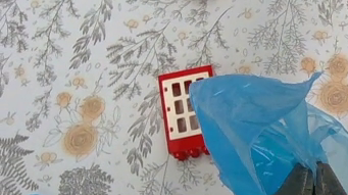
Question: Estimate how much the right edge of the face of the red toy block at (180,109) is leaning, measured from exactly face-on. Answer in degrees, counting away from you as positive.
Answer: -16

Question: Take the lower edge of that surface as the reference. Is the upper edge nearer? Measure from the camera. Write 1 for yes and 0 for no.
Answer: 0

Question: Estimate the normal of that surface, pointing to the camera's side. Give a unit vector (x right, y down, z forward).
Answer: [-0.28, -0.31, -0.91]

